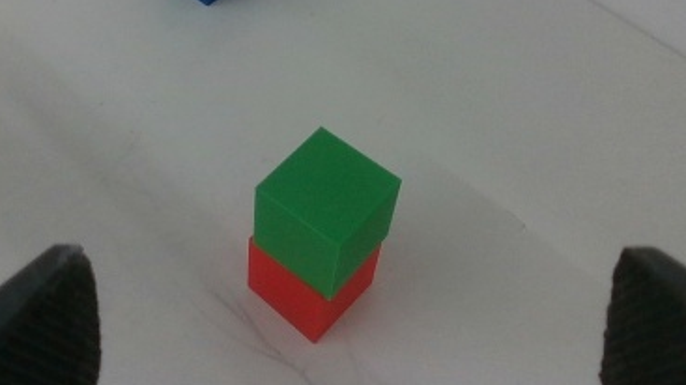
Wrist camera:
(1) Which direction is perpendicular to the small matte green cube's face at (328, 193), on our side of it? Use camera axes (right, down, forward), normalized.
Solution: x=0.08, y=-0.53, z=-0.85
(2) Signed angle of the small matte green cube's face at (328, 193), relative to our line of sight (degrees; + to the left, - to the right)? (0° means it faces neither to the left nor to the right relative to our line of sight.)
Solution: -5
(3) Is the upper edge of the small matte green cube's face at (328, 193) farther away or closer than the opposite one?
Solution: farther away
